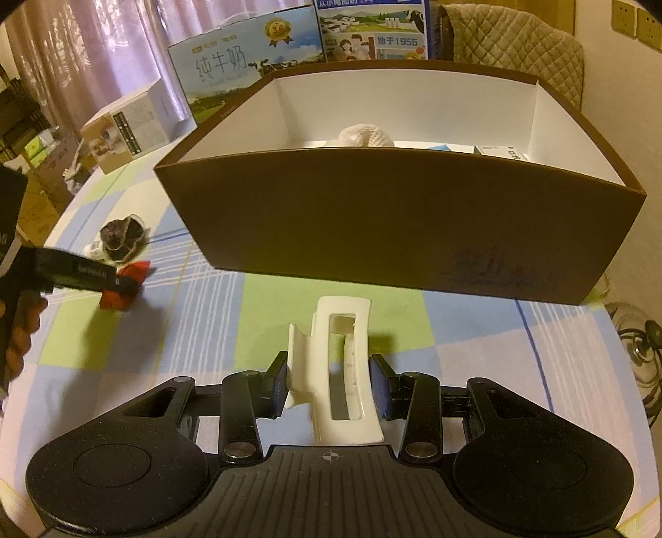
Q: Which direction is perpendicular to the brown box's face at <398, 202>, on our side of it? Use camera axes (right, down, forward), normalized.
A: (-0.23, 0.77, -0.59)
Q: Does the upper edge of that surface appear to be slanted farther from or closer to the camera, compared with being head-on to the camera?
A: closer to the camera
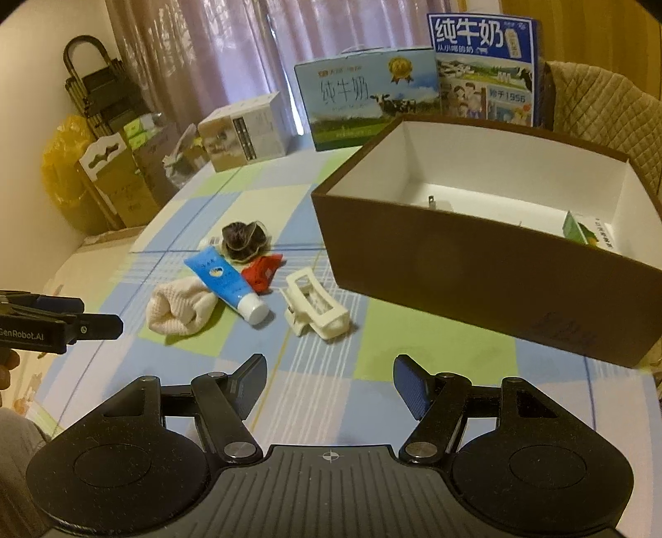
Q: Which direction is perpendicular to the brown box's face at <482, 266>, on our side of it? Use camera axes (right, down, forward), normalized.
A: (-0.49, 0.67, -0.55)
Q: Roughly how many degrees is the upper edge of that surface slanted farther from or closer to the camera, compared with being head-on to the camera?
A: closer to the camera by 42 deg
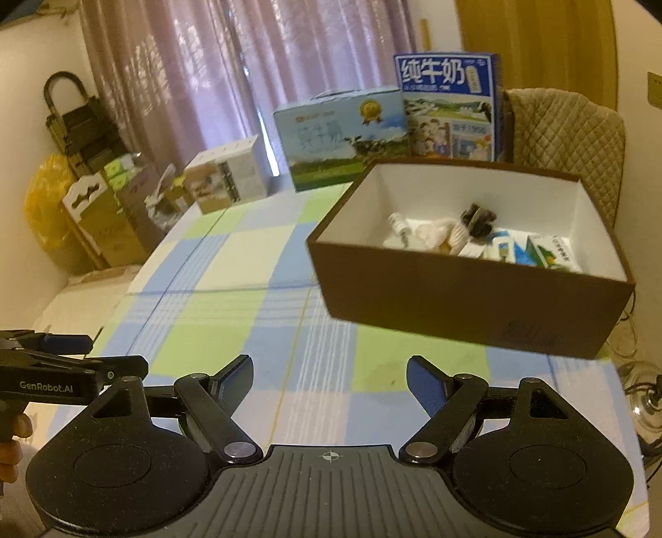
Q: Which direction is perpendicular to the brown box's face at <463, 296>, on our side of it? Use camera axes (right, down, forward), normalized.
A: (-0.40, 0.64, -0.65)
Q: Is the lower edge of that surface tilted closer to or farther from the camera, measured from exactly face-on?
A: farther from the camera
